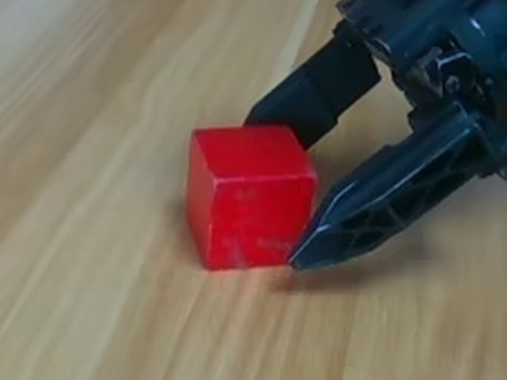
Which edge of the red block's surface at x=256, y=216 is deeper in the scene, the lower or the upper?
lower
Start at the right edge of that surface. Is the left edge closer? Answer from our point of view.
yes
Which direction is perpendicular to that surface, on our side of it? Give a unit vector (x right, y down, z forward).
(0.22, 0.49, -0.84)
